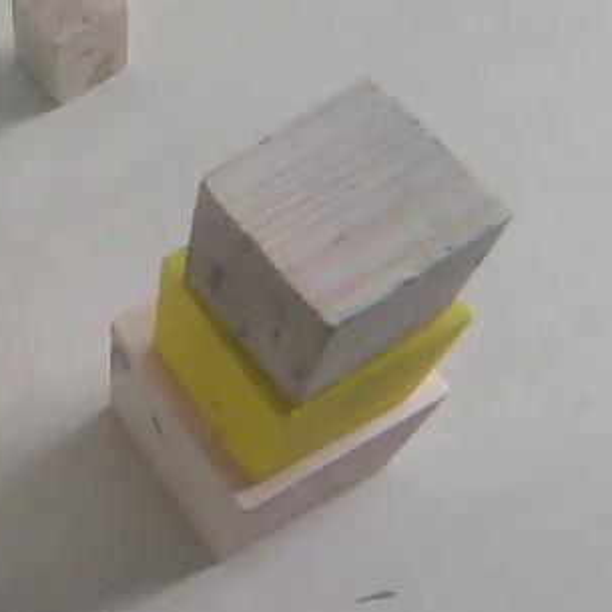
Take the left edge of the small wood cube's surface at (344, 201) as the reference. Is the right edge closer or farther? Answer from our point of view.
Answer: Farther.
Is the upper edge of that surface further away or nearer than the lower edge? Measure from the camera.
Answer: Further away.
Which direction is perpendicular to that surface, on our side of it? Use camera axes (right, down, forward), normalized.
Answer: [0.16, -0.46, -0.87]
